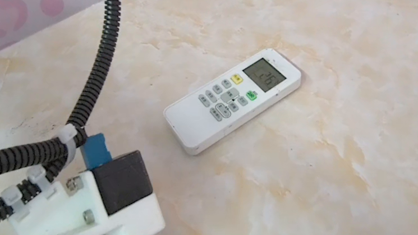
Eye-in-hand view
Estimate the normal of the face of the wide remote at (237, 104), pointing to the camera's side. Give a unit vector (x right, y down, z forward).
(-0.14, -0.63, -0.77)

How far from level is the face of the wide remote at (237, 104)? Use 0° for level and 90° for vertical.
1 degree

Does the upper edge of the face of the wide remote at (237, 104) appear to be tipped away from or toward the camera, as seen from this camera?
Away

